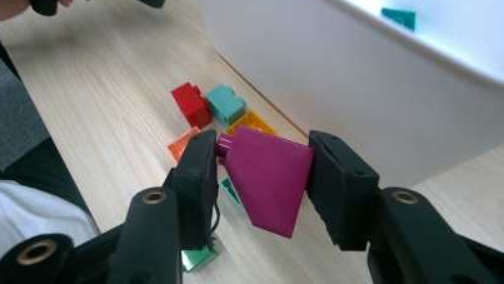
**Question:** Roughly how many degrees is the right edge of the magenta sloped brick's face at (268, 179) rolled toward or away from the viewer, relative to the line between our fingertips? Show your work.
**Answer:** Normal (right, down, forward): x=0.02, y=-0.12, z=-0.99
Line between the fingertips: x=1.00, y=0.00, z=0.06
Result: Toward the viewer by 2°.

